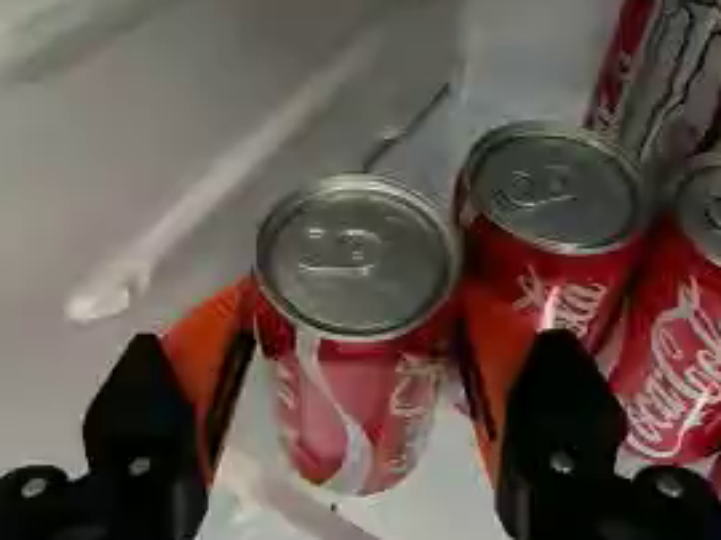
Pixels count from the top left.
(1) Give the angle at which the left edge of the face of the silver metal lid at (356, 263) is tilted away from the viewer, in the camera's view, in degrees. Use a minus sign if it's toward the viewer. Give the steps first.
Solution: Normal (right, down, forward): x=0.06, y=-0.52, z=-0.85
Result: -3
